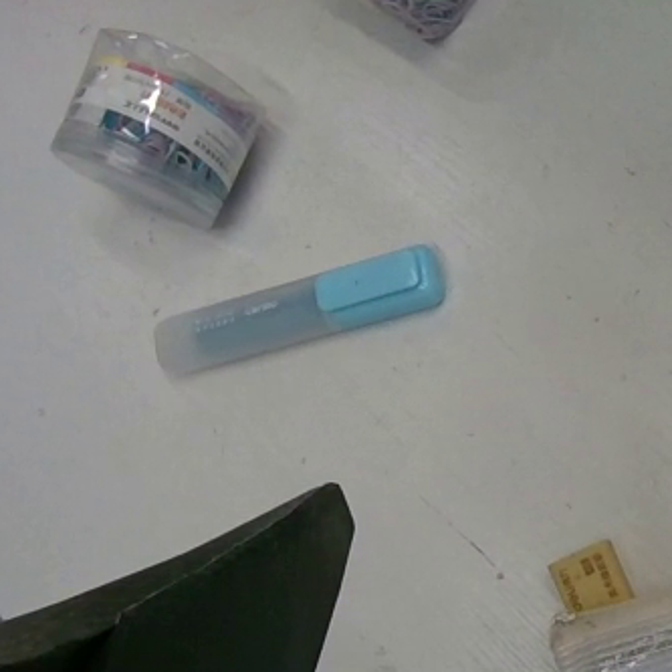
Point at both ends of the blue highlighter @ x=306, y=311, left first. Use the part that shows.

x=156, y=355 and x=444, y=271

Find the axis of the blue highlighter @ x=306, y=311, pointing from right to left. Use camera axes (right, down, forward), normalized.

[-0.86, 0.26, 0.44]

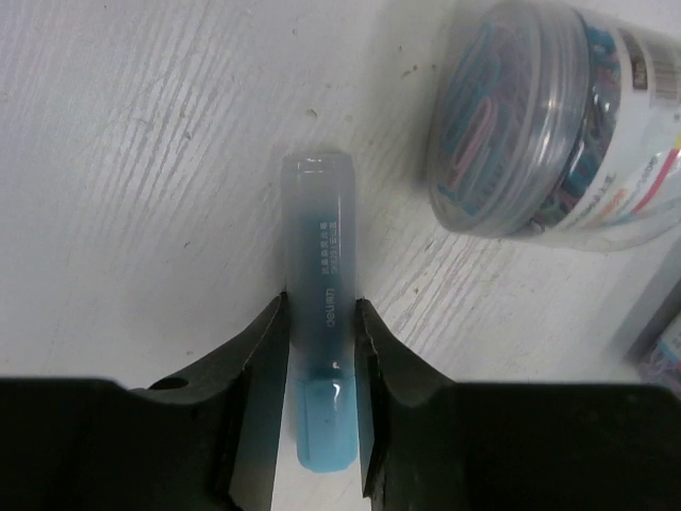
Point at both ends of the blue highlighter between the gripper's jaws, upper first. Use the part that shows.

x=319, y=154 and x=326, y=472

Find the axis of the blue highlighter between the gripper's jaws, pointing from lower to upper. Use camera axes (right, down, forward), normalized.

[-0.01, -0.98, -0.20]

